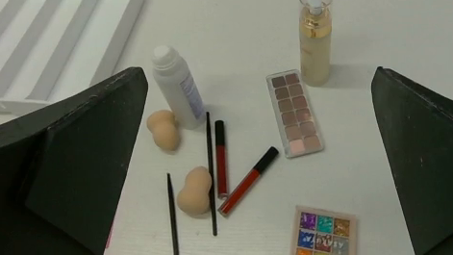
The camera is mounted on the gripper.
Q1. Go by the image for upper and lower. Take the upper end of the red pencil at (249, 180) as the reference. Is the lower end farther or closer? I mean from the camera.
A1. closer

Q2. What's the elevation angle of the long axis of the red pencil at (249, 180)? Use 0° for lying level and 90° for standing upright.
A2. 1 degree

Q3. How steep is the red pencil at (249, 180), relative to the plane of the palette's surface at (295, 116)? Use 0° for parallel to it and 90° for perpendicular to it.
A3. 0 degrees

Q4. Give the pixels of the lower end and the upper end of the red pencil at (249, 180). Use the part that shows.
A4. (221, 213) and (275, 148)

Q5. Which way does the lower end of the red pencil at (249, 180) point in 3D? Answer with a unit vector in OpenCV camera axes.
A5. (-0.68, 0.70, -0.22)

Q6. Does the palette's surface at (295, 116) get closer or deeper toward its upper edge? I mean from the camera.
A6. deeper

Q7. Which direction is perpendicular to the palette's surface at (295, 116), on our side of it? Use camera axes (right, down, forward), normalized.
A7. (-0.18, -0.45, -0.88)

